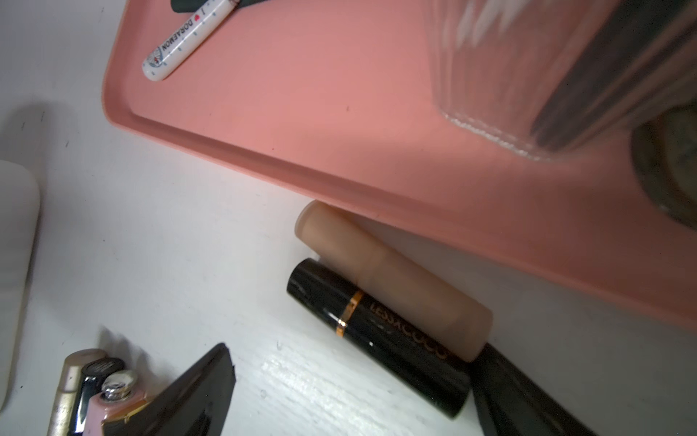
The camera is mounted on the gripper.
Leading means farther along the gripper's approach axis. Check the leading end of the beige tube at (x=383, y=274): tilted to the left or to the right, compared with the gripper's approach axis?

Left

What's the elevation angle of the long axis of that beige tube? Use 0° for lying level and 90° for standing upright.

2°

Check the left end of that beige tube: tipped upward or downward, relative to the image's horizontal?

Up

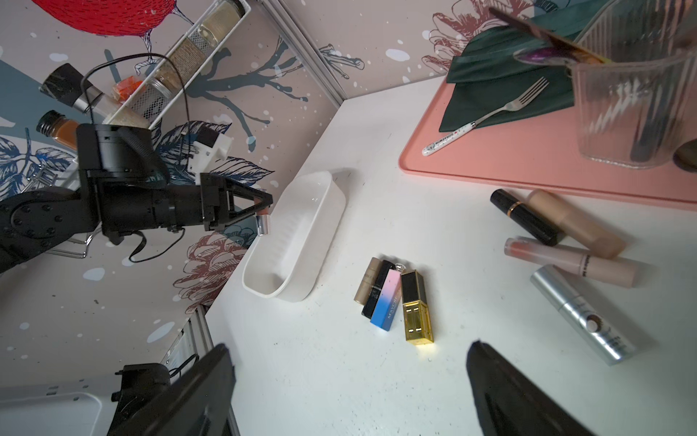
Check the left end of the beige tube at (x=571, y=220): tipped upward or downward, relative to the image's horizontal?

Up

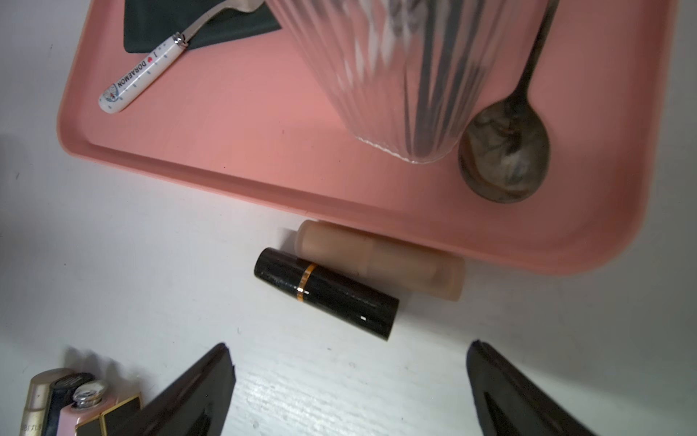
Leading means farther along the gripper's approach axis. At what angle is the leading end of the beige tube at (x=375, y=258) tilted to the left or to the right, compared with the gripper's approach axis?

72° left

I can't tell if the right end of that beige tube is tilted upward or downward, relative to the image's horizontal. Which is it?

Down

